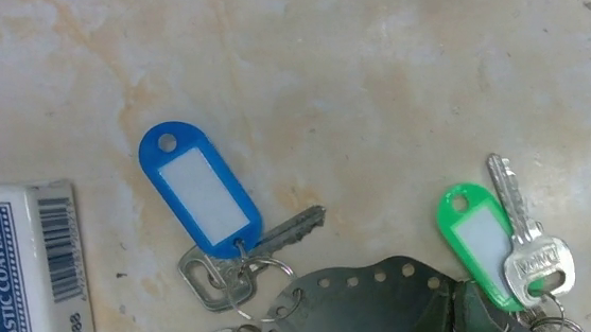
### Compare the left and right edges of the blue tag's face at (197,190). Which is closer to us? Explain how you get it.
Normal (right, down, forward): x=-0.22, y=-0.09, z=-0.97
Result: right

